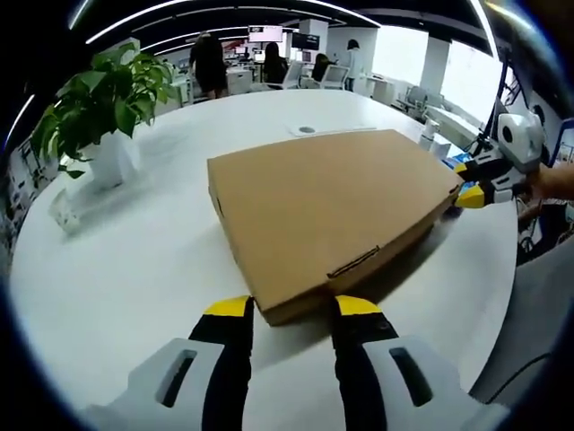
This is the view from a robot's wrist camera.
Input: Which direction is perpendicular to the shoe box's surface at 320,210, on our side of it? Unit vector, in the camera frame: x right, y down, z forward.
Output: [0.02, -0.66, -0.75]
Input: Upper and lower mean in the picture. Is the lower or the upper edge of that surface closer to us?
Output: Lower
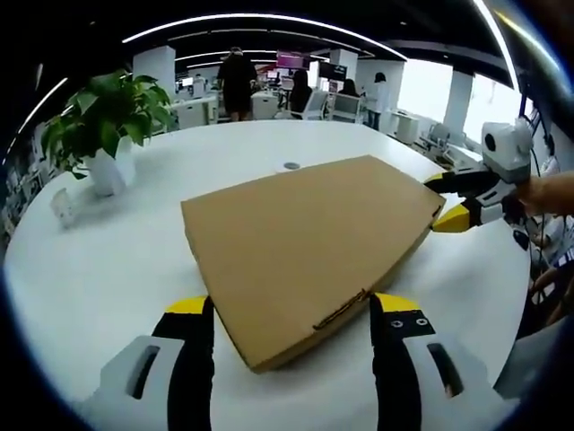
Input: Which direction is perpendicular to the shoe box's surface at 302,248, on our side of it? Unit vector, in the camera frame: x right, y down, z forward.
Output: [0.05, -0.75, -0.66]
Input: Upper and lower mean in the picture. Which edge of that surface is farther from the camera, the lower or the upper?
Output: Upper
